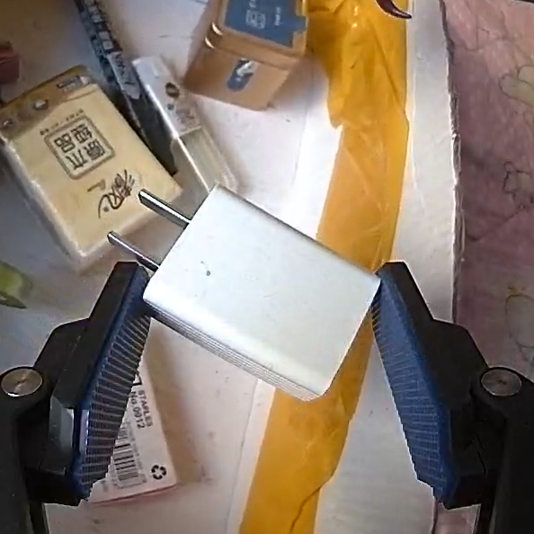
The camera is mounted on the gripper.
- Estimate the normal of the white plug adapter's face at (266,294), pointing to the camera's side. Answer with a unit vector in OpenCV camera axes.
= x=0.14, y=-0.25, z=-0.96
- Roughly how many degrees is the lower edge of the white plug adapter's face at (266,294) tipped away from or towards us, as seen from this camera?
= 12 degrees towards us
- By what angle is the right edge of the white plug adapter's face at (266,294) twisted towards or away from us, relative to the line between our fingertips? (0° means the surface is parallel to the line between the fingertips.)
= 6 degrees away from us
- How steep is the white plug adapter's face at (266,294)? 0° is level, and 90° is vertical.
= 15 degrees
